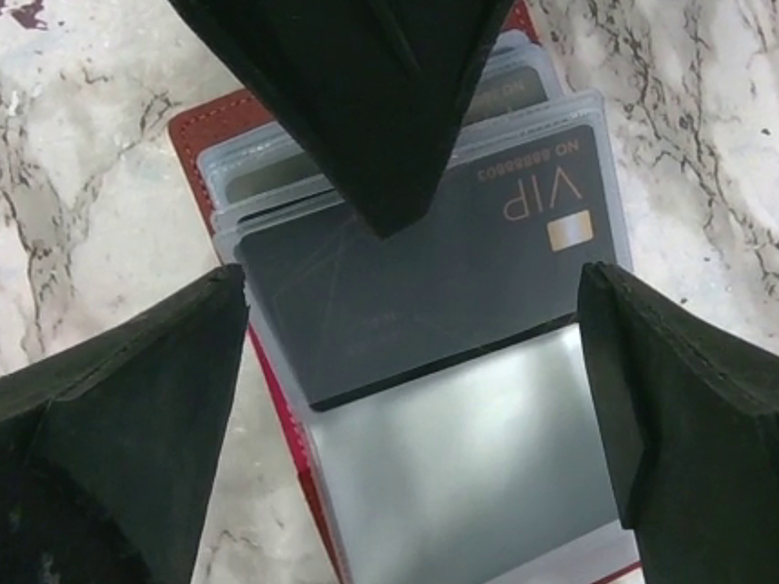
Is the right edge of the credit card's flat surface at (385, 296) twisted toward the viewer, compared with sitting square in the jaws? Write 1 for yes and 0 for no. 0
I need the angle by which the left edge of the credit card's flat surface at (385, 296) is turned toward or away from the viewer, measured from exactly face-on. 5 degrees toward the viewer
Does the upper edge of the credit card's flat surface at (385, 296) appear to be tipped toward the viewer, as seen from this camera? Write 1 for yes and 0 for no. 1
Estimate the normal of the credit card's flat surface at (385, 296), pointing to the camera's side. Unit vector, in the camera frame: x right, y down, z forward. (0.09, 0.39, -0.92)
